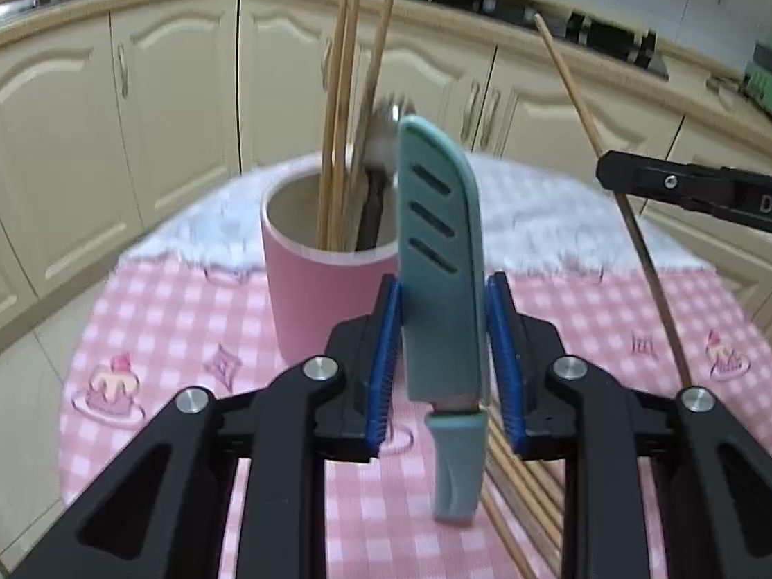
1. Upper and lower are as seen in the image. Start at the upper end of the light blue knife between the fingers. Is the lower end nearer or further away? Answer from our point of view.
Further away
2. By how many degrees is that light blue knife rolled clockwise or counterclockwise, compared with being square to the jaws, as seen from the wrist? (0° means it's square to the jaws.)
6 degrees CCW
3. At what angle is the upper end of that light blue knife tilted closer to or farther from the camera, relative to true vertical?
20 degrees farther
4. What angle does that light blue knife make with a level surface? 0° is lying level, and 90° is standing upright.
60 degrees
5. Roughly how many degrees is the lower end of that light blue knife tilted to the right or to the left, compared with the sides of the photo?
6 degrees right
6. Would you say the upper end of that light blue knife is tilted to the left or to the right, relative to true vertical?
Left
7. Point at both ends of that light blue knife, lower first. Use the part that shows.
466,521 and 426,114
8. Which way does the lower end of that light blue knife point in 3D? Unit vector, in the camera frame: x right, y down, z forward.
[0.12, 0.92, 0.36]
